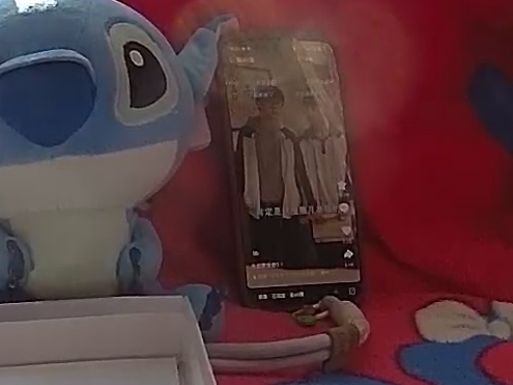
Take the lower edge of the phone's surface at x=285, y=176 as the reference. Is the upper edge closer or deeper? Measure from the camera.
Deeper.
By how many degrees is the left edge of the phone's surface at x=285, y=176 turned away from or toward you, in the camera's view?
Toward by 16 degrees.
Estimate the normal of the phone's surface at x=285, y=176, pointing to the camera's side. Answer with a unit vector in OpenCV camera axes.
x=0.24, y=-0.13, z=-0.96
